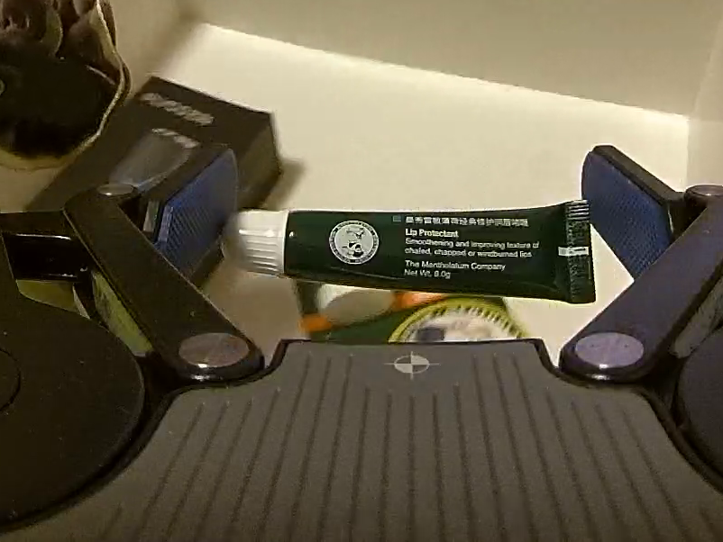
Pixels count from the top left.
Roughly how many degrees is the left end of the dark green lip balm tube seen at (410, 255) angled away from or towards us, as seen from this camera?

away by 1°

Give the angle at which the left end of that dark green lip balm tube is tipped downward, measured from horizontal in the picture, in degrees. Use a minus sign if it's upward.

-2

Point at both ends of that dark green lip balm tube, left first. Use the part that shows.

(226, 242) and (594, 255)

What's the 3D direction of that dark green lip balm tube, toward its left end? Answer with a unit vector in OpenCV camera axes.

(-1.00, -0.05, 0.08)

